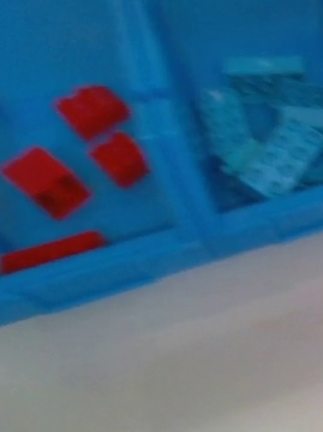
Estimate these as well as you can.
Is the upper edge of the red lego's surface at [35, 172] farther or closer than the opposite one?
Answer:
farther
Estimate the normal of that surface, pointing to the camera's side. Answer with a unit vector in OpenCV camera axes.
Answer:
(-0.33, -0.52, -0.79)
